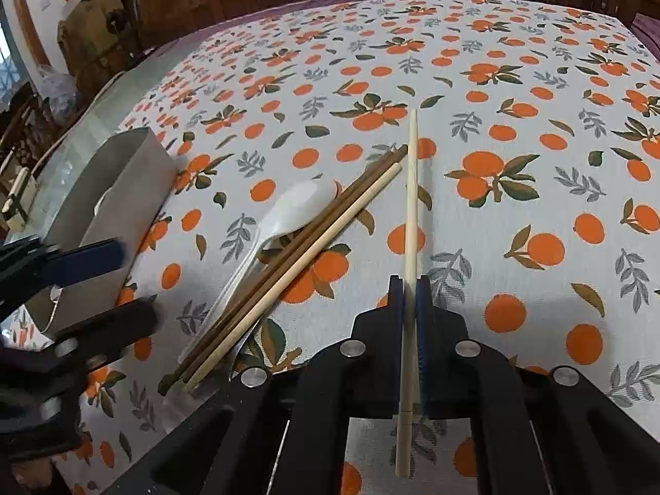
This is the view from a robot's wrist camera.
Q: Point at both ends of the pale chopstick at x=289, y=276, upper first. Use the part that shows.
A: x=399, y=164 and x=187, y=390
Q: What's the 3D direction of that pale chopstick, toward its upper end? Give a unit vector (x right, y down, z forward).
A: x=0.67, y=-0.70, z=0.24
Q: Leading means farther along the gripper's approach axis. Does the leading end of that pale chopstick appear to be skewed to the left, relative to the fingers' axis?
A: No.
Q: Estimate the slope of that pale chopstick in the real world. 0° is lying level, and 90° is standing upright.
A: 2°.
